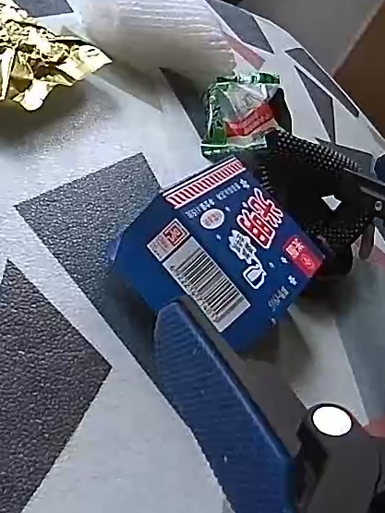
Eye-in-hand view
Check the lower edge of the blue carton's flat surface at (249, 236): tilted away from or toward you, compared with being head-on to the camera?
Toward me.

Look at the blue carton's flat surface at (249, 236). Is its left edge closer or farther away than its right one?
Closer.

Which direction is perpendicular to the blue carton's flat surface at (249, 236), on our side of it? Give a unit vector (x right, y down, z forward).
x=0.59, y=-0.58, z=-0.56

